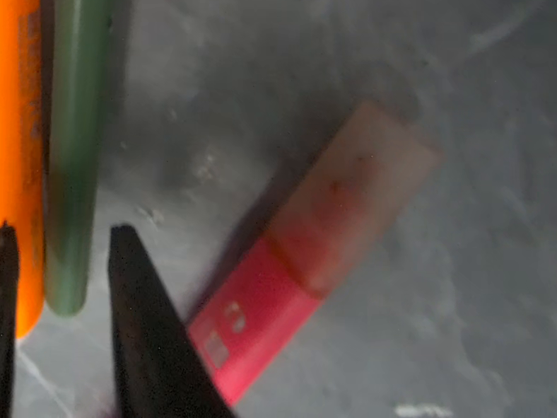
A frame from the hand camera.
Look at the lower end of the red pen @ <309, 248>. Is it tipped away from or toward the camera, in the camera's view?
Away
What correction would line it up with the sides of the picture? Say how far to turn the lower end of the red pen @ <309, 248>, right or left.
Turn it 40° right
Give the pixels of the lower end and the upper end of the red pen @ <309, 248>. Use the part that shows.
<205, 373> and <410, 124>
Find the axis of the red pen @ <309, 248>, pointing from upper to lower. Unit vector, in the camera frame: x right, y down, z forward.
(-0.62, 0.72, 0.31)
